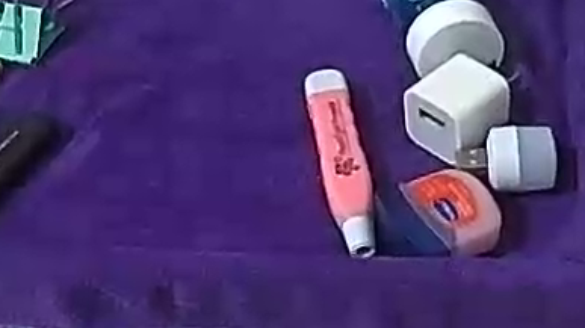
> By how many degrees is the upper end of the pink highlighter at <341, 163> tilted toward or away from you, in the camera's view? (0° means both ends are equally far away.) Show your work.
Ends: upper <319, 69>; lower <363, 256>
Axis, lower to upper (right, down, forward): (-0.14, -0.72, 0.68)
Result: 43 degrees away
